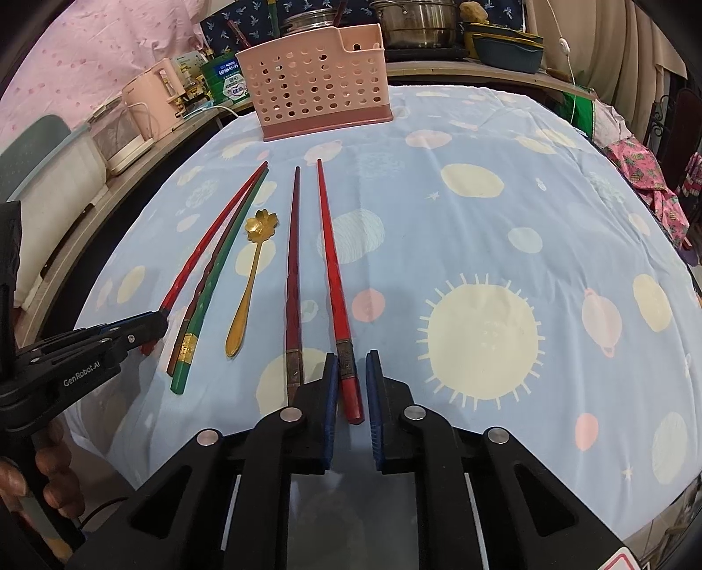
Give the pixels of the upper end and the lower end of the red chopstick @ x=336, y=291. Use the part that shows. x=318, y=159 and x=356, y=424
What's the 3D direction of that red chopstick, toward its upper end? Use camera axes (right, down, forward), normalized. x=-0.15, y=-0.77, z=0.62
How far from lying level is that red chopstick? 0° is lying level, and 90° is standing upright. 0°.
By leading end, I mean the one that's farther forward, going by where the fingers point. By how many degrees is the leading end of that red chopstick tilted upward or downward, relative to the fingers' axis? Up by 38°.
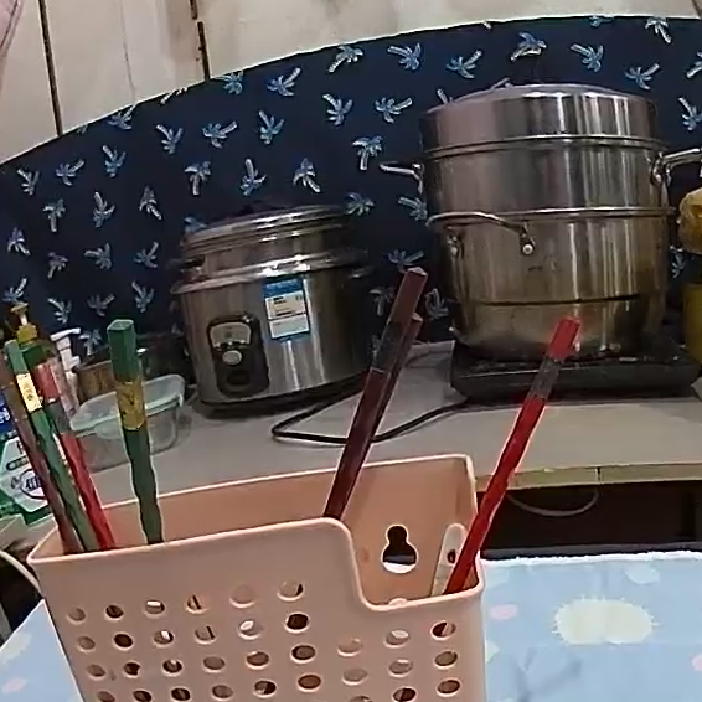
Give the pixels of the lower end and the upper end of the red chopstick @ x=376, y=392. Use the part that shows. x=332, y=518 and x=423, y=269
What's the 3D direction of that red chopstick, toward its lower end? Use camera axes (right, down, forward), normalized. x=-0.30, y=0.93, z=0.22
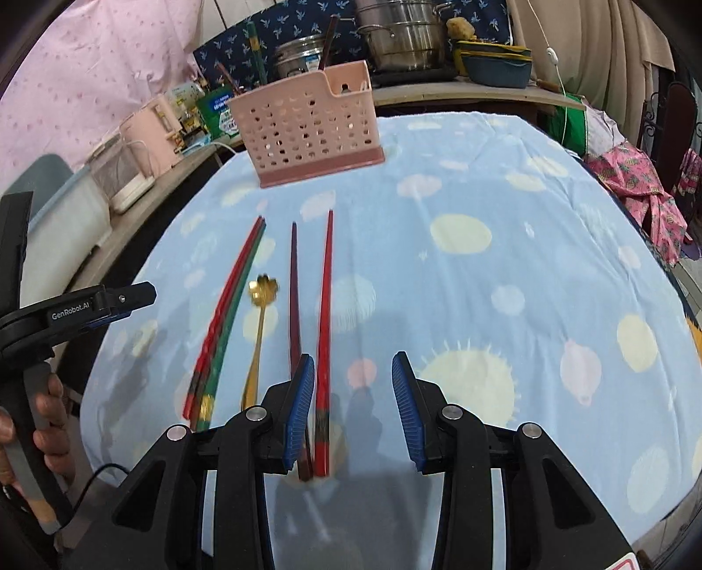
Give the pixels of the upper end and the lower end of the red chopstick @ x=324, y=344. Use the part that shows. x=331, y=210 and x=322, y=476
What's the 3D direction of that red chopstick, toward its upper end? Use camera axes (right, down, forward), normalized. x=-0.02, y=-0.75, z=0.67
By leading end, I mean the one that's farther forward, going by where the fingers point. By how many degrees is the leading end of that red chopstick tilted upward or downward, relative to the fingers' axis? Up by 35°.
